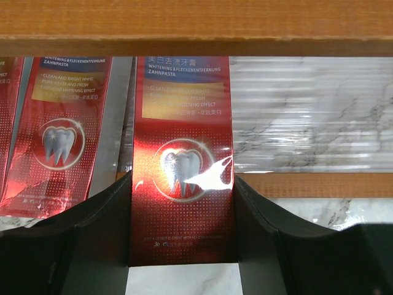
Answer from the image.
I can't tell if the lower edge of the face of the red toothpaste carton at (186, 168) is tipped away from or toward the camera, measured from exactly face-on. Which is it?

toward

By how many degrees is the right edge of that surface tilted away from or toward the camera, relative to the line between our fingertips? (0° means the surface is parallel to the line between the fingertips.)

away by 6 degrees

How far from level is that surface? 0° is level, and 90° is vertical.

7 degrees

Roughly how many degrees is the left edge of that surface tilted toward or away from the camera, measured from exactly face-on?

toward by 3 degrees

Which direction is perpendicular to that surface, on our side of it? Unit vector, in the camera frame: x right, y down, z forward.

x=0.10, y=-0.25, z=-0.96

